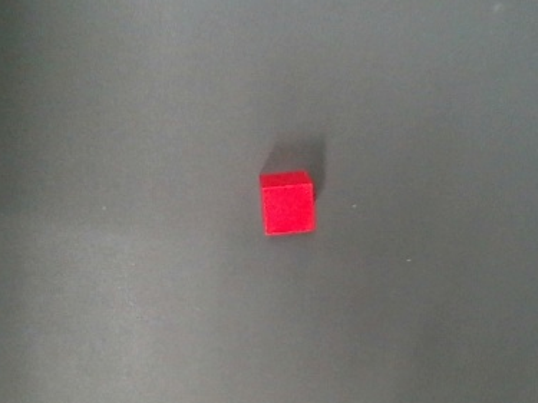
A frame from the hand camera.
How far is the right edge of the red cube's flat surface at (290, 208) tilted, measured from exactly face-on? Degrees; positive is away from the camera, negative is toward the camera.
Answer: -1
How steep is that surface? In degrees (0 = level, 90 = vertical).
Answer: 9°.
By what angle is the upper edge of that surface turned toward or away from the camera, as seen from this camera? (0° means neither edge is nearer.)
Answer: 22° toward.
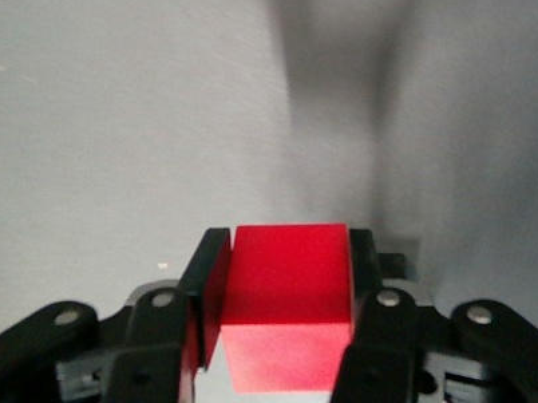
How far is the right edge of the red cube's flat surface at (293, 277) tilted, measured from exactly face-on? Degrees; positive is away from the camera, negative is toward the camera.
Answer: -1
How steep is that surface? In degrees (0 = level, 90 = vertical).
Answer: 89°.
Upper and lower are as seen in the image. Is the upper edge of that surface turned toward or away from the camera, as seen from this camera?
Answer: Away.
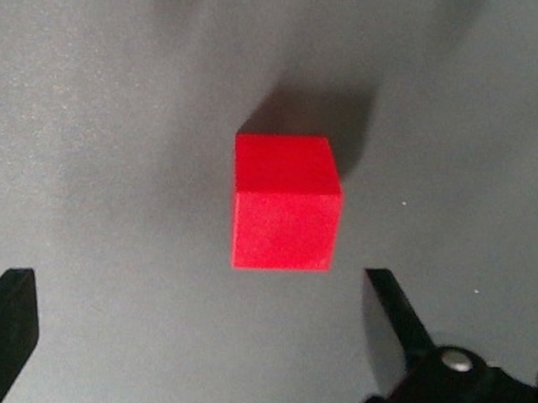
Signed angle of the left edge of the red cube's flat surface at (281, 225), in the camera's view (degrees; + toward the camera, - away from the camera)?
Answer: 5
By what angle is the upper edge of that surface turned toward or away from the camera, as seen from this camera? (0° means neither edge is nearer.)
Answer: 38° toward.
